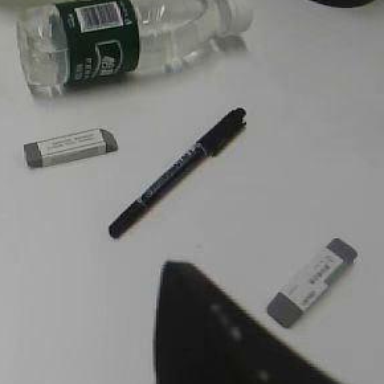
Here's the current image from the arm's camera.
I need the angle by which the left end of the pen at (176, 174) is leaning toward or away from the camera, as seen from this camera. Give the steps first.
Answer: Ends: left (109, 233); right (245, 111)
Axis, right to left (right, down, forward): [-0.61, 0.59, -0.54]
Result: 33 deg toward
